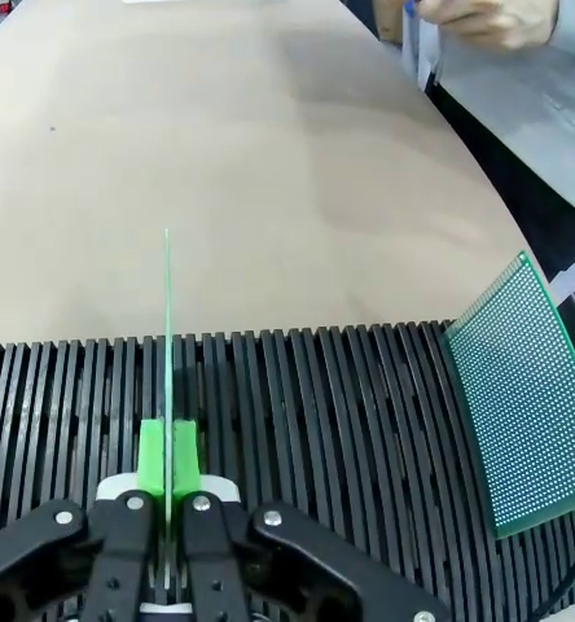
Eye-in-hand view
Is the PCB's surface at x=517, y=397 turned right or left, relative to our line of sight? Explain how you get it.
Normal (right, down, forward): x=-0.91, y=-0.09, z=-0.39
Result: left
